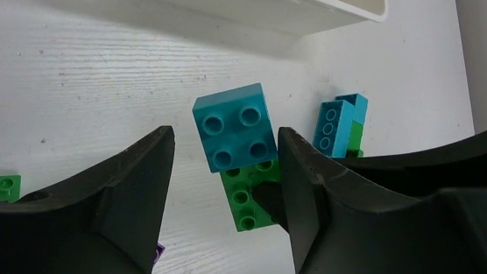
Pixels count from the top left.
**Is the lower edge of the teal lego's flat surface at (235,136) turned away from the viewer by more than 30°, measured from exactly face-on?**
No.

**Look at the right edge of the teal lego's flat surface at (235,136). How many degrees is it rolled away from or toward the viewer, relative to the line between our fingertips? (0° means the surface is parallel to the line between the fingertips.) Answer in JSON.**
{"direction": "none", "degrees": 0}

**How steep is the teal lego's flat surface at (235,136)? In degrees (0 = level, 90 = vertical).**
39°.

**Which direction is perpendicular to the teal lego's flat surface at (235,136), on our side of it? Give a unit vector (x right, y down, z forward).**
(0.01, 0.37, -0.93)

